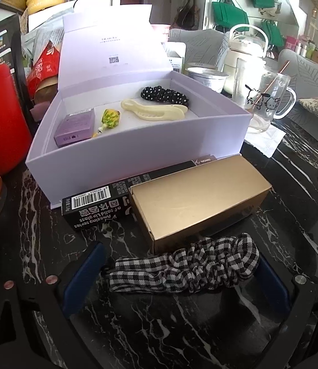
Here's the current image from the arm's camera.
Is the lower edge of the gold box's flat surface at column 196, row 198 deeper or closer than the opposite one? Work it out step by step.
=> Normal (right, down, forward): (0.00, -0.66, -0.75)
Result: Closer
